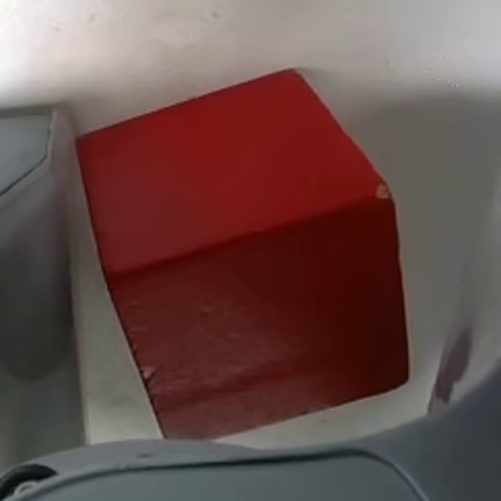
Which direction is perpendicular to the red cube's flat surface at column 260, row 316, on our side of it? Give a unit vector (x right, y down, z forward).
[0.28, 0.52, -0.81]
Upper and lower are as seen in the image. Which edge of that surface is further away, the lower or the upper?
Lower.
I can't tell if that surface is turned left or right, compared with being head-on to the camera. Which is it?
Right.
